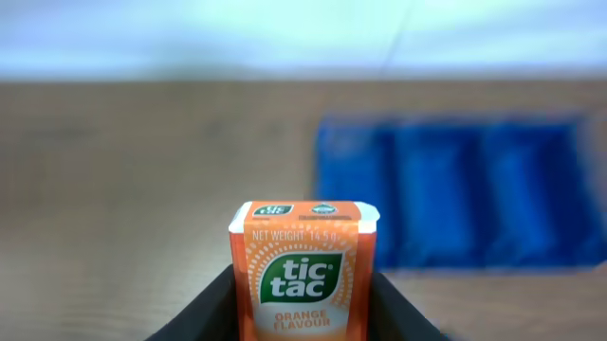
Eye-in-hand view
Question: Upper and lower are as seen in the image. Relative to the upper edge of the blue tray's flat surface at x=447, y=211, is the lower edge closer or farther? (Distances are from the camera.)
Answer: closer

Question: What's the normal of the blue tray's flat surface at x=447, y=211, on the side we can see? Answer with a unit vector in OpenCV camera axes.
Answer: (0.01, -0.31, -0.95)

